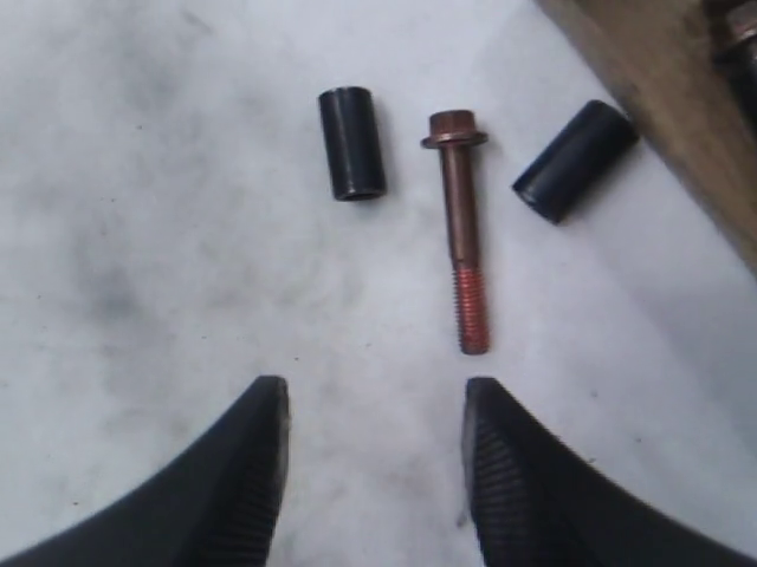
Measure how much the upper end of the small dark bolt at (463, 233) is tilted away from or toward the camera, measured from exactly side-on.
toward the camera by 1 degree
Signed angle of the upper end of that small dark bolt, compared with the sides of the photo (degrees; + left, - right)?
6
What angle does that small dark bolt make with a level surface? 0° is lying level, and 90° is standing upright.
5 degrees
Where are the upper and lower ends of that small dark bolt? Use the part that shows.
(449, 111) and (476, 354)
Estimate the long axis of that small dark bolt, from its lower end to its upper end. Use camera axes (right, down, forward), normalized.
x=-0.12, y=-0.99, z=-0.09
